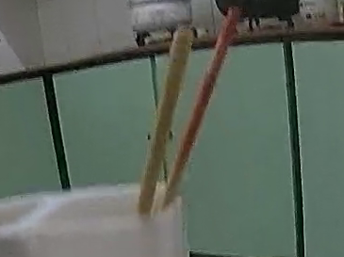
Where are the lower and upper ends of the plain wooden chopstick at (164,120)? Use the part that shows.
(142,215) and (187,27)

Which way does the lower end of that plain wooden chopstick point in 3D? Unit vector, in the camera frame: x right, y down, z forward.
x=-0.19, y=0.82, z=0.53

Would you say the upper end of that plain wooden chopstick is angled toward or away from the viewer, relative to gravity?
toward

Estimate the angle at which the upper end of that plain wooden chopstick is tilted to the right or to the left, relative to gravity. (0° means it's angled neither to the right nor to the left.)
19° right

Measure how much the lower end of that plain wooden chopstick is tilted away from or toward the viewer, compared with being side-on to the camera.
33° away

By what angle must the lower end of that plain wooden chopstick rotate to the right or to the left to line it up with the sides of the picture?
turn it 13° right

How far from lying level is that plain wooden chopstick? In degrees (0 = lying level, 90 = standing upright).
57°

